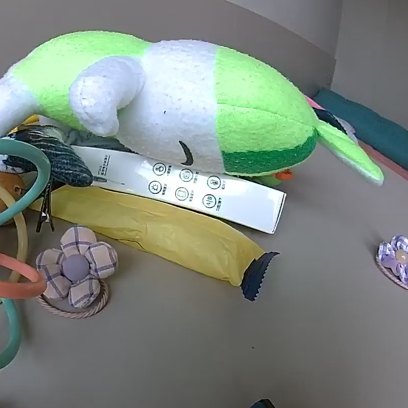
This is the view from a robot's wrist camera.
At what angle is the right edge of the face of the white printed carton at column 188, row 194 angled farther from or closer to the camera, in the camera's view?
11° closer to the camera
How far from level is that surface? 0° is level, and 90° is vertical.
56°
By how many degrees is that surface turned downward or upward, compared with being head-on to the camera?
6° upward
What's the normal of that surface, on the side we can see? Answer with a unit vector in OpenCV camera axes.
x=-0.15, y=-0.07, z=-0.99
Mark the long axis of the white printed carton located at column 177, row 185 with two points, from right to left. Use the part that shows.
column 280, row 218 and column 70, row 164
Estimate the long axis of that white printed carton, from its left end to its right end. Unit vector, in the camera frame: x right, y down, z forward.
x=0.95, y=0.27, z=-0.16
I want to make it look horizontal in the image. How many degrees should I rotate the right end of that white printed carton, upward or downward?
turn it 15° upward
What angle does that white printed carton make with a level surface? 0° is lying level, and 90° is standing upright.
2°
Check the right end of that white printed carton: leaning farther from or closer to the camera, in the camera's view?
closer to the camera
